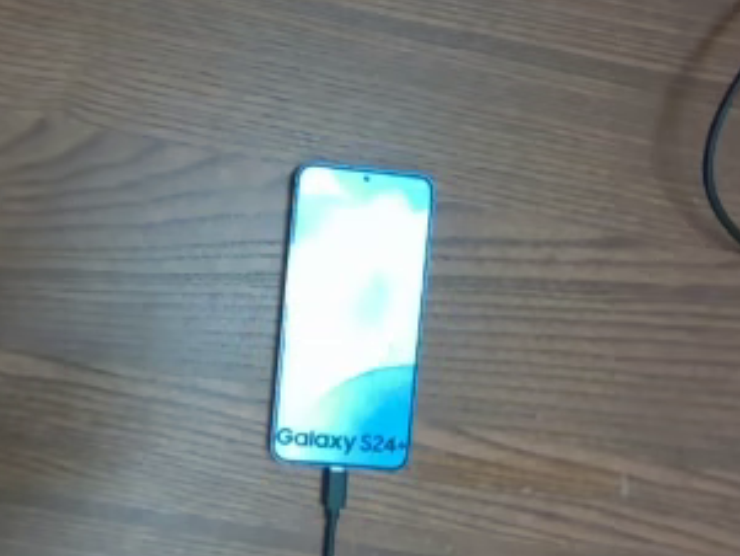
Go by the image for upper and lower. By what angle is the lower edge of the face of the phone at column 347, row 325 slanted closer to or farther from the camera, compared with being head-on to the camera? 0 deg
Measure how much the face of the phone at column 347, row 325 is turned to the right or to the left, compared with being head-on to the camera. 17 deg right
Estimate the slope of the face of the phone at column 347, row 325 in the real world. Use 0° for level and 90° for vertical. 2 deg
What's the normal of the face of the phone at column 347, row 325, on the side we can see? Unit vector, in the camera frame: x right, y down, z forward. x=0.31, y=-0.05, z=-0.95
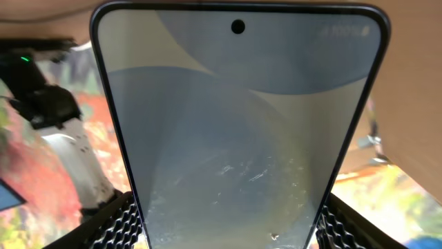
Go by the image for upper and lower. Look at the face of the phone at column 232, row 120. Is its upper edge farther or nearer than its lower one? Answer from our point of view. Nearer
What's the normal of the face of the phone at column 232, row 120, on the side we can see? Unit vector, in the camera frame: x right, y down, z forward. x=-0.03, y=0.49, z=-0.87
